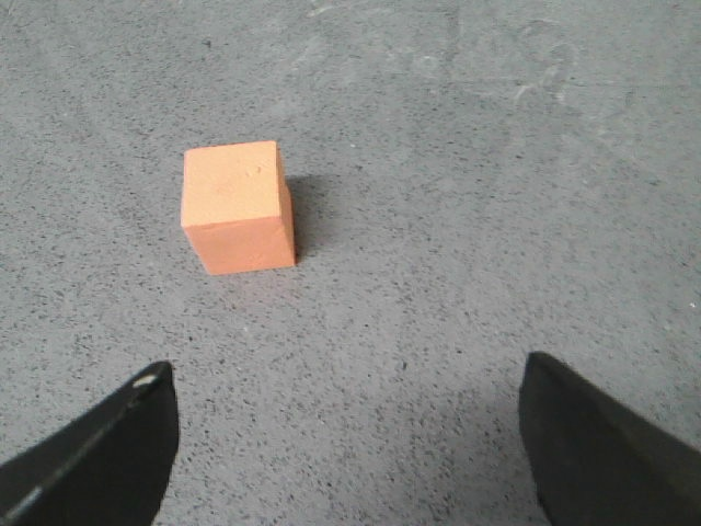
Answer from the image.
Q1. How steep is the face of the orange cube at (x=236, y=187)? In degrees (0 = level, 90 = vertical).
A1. 1 degree.

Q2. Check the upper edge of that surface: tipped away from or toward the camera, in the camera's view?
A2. Away.

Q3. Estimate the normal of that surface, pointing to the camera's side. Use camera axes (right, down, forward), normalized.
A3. (-0.04, -0.48, -0.88)

